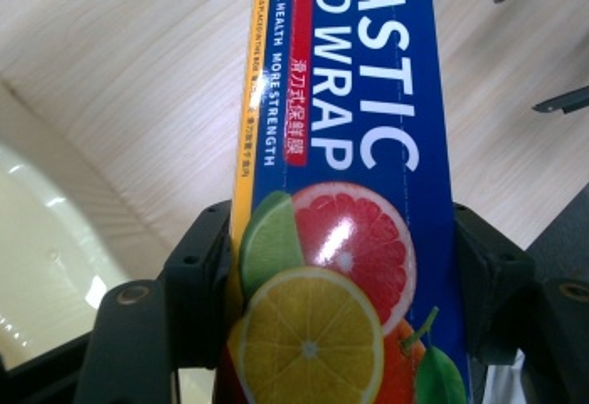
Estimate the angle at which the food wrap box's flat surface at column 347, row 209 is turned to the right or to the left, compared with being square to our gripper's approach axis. to the right by 6 degrees
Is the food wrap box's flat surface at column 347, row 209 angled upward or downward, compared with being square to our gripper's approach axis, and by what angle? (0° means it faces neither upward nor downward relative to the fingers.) upward by 37 degrees
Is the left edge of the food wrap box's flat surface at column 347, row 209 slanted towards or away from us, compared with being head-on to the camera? towards us
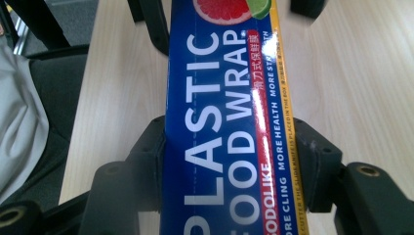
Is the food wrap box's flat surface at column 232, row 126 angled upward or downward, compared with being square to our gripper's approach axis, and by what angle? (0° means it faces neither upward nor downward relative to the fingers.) upward by 34 degrees
